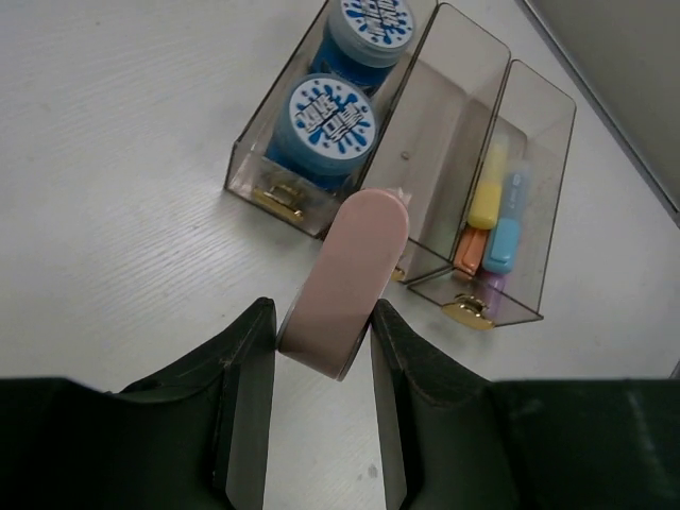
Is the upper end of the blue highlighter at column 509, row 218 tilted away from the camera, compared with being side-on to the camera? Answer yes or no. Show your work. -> Ends: upper column 522, row 160; lower column 497, row 273
Axis, lower to upper (right, down, forward): (0.36, -0.80, 0.47)
Result: Yes
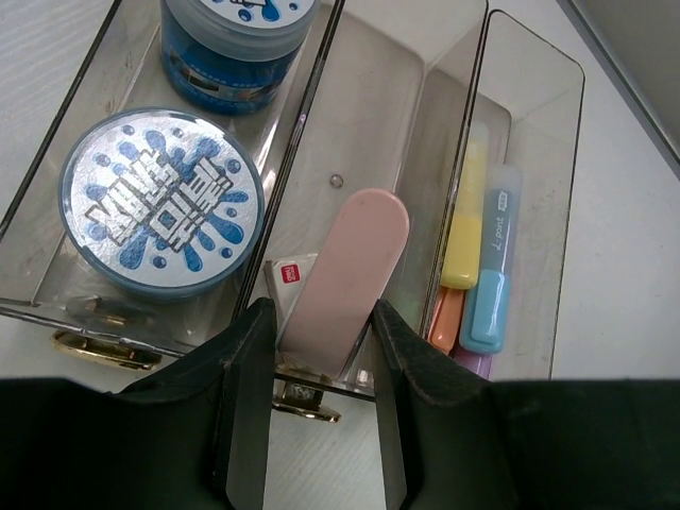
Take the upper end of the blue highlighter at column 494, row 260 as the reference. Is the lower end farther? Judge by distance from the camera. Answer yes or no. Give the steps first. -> Ends: lower column 481, row 354; upper column 507, row 165
Axis, upper to lower (right, down, forward): (-0.25, 0.91, -0.34)
Result: No
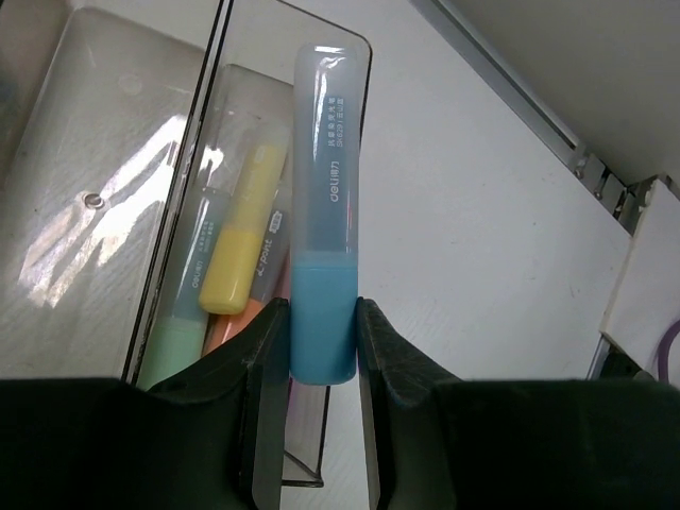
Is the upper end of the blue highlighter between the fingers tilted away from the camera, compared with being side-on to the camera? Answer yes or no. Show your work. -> Ends: upper column 328, row 46; lower column 322, row 384
Axis, lower to upper (right, down, forward): (0.01, -0.99, 0.11)
Result: Yes
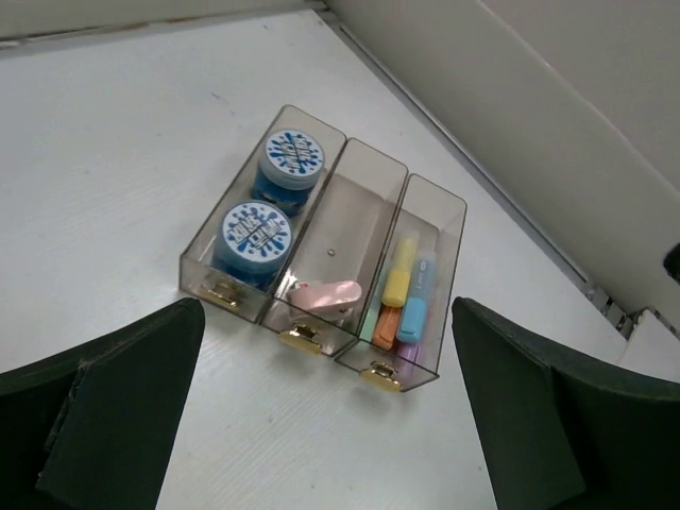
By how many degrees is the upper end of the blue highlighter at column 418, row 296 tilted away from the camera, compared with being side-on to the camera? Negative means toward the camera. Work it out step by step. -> Ends: upper column 428, row 249; lower column 407, row 343
Axis, lower to upper (right, down, forward): (0.29, -0.70, 0.65)
Result: 39
